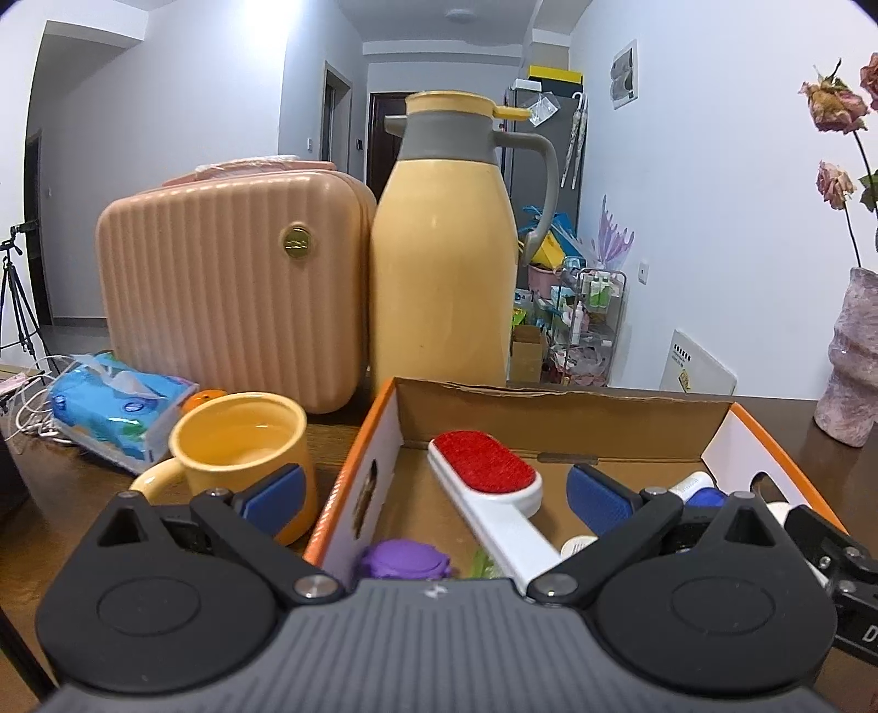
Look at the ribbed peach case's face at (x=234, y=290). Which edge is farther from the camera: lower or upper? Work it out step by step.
Normal (right, down, forward): [-0.01, 0.38, -0.92]
Result: lower
